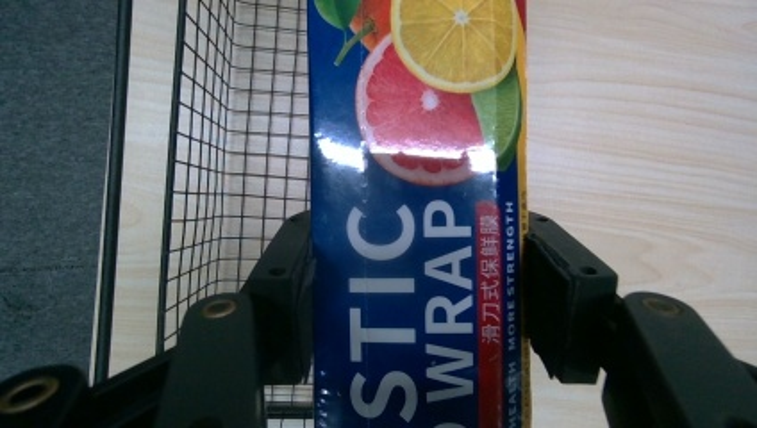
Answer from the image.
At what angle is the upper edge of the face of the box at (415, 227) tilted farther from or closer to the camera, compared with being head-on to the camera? 0°.
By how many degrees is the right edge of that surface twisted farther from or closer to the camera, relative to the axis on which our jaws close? Closer by 2°.
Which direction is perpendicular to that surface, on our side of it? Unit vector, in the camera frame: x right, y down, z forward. (-0.03, -0.04, -1.00)
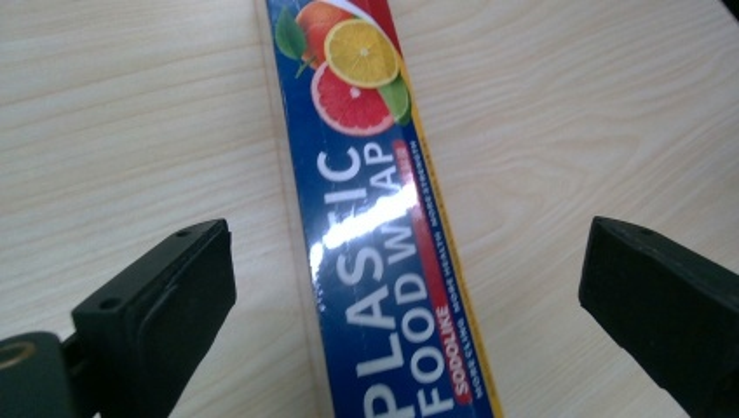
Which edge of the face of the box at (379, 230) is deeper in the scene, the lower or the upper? Upper.
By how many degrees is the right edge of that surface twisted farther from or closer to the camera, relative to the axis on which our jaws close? Farther by 10°.
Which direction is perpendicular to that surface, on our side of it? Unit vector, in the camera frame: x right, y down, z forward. (0.17, -0.31, -0.94)
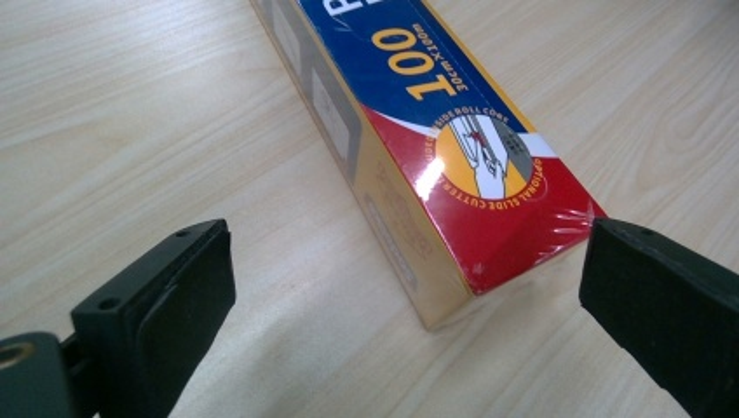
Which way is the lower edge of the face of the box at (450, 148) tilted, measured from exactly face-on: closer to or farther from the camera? Closer.
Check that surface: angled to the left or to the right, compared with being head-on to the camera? Right.
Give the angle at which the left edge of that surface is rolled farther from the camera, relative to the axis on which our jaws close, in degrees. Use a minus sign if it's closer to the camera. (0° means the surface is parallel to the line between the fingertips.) -5
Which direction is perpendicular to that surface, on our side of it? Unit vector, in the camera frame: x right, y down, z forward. (0.09, -0.42, -0.90)
